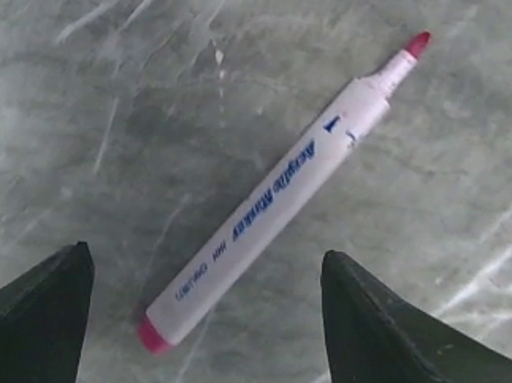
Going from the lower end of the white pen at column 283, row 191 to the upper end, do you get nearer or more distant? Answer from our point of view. Nearer
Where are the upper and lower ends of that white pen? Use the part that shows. column 427, row 32 and column 145, row 346
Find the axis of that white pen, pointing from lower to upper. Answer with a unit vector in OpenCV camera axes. [0.66, -0.74, -0.16]
